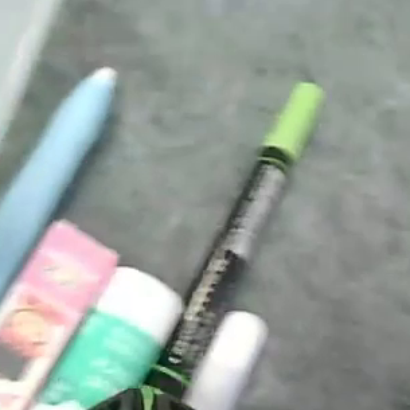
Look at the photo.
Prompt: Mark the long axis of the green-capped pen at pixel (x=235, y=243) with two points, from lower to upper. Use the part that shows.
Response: (x=166, y=391) and (x=311, y=82)

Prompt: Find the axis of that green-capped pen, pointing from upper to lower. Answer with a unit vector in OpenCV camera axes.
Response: [-0.40, 0.79, -0.45]

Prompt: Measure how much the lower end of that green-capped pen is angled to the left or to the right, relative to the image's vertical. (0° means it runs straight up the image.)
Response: 25° left.

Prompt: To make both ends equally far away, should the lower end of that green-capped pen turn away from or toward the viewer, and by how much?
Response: Turn it 27° away from the viewer.

